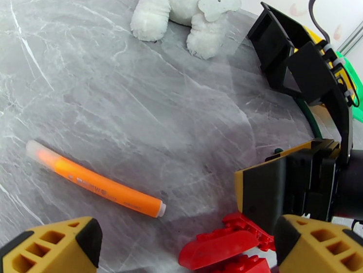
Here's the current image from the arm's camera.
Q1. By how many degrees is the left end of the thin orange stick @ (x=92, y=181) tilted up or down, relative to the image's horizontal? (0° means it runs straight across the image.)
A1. 26 degrees up

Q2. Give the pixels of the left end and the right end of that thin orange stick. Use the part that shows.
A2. (x=26, y=144) and (x=164, y=212)

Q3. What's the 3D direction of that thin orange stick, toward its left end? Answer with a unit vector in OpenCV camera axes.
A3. [-0.91, -0.39, -0.12]

